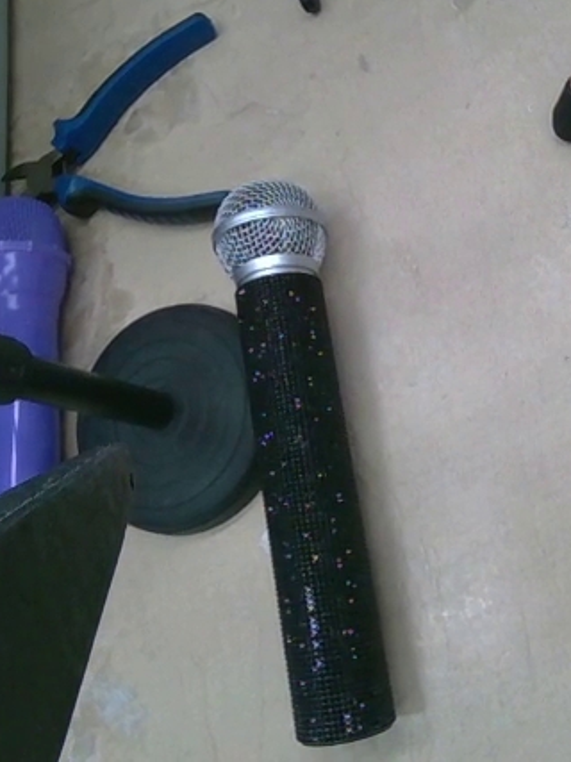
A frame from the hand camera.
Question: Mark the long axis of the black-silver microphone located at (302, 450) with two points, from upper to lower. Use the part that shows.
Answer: (259, 181) and (350, 741)

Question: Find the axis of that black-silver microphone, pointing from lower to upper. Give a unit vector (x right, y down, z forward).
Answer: x=-0.16, y=-0.96, z=0.22

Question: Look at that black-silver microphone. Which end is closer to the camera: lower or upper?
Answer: Lower.

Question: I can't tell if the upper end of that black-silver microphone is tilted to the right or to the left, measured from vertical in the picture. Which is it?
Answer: Left.

